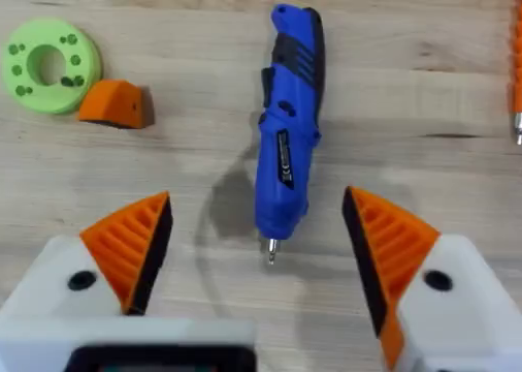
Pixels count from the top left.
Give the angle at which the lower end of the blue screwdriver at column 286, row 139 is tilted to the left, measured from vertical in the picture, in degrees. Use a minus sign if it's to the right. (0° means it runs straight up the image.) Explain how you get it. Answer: Ends: lower column 271, row 263; upper column 303, row 5
Result: 7
